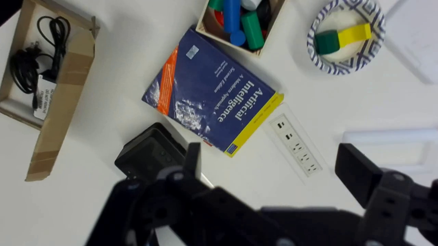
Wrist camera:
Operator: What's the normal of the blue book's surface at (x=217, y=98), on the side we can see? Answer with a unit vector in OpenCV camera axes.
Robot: (0.01, 0.35, -0.94)
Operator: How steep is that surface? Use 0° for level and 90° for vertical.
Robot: 4°.
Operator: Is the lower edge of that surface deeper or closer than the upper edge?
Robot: Deeper.
